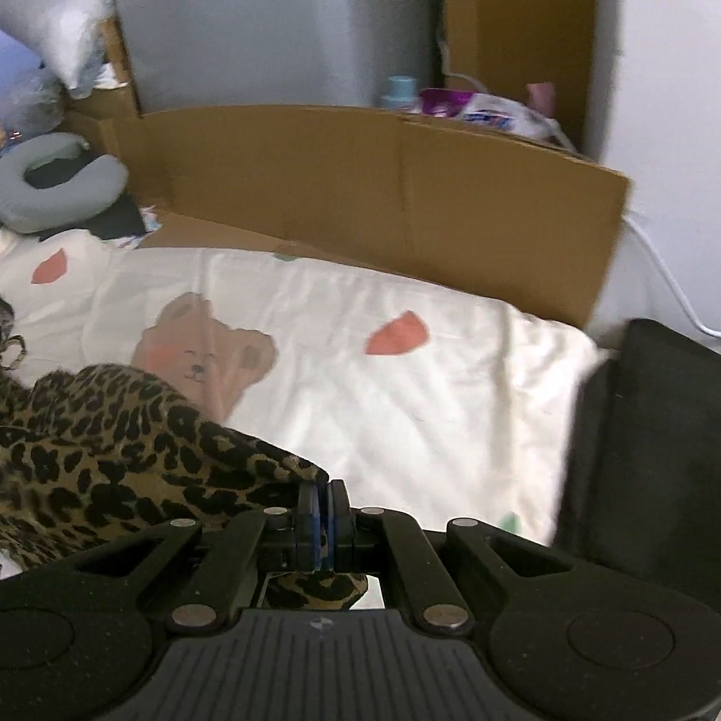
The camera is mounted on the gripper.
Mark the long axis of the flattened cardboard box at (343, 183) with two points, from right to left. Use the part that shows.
(610, 272) and (65, 154)
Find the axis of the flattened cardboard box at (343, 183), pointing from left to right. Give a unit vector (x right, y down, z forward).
(0.84, 0.39, -0.38)
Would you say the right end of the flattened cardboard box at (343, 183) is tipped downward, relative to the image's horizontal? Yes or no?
yes
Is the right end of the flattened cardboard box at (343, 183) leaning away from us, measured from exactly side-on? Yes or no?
no
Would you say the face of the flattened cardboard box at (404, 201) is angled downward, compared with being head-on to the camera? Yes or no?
yes
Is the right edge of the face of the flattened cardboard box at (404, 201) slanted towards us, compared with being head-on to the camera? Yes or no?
yes
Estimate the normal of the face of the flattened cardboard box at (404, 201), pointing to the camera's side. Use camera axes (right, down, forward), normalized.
(-0.55, 0.64, -0.54)
